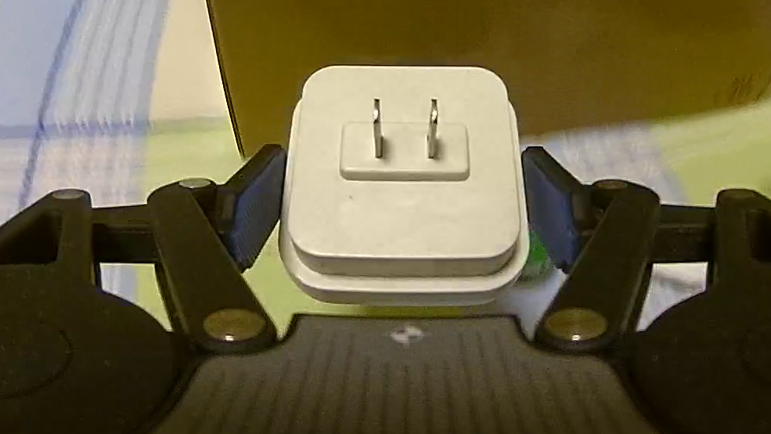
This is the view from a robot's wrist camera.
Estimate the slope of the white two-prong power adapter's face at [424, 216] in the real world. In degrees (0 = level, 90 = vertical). 5°
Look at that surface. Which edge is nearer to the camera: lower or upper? Lower
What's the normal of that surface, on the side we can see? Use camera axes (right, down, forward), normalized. [-0.03, -0.44, -0.90]
